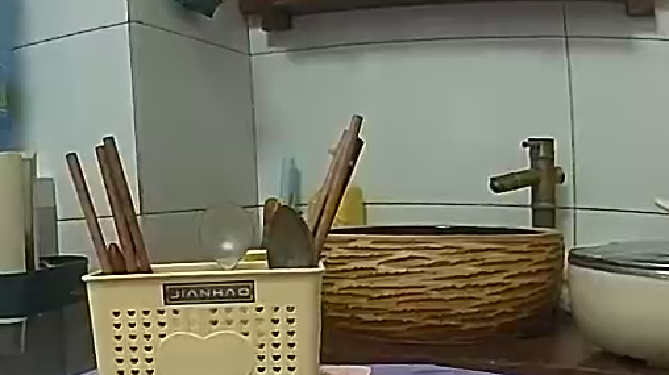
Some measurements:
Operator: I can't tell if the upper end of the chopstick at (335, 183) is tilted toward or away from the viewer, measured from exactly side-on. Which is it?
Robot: away from the viewer
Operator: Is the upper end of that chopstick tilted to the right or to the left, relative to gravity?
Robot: to the right
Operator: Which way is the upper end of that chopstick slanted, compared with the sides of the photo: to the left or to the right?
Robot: to the right
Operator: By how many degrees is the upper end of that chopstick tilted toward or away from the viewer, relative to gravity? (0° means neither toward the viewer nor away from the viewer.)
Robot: away from the viewer by 22 degrees
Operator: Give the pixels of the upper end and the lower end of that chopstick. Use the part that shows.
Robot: (359, 114) and (311, 252)
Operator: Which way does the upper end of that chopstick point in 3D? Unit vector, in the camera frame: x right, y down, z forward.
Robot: x=0.32, y=-0.88, z=0.35
